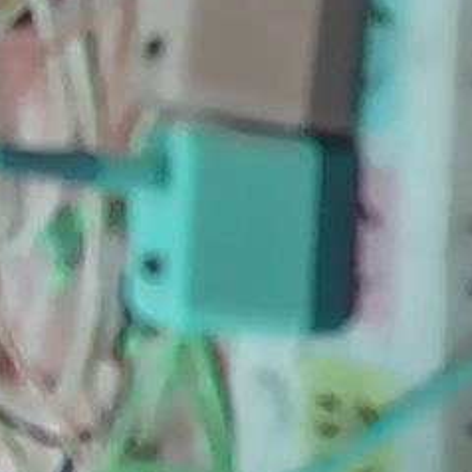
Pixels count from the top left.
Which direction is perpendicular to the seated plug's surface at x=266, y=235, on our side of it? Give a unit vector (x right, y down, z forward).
[0.49, 0.09, -0.87]
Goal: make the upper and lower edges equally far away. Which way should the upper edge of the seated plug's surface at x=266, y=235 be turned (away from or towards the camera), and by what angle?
turn it away from the camera by 6°
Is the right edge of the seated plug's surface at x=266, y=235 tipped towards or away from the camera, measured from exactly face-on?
away
